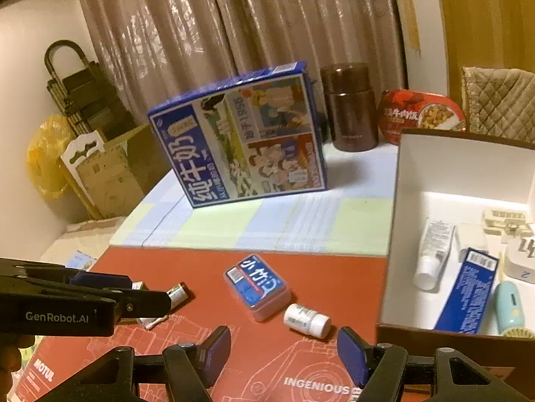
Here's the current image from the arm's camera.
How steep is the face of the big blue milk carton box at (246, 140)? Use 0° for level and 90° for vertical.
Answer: 89°
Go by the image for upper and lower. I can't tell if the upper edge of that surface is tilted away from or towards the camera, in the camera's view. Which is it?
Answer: towards
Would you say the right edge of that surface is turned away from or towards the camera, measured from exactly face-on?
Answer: towards
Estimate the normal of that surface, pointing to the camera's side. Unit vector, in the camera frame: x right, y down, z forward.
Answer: [-0.16, 0.58, -0.80]
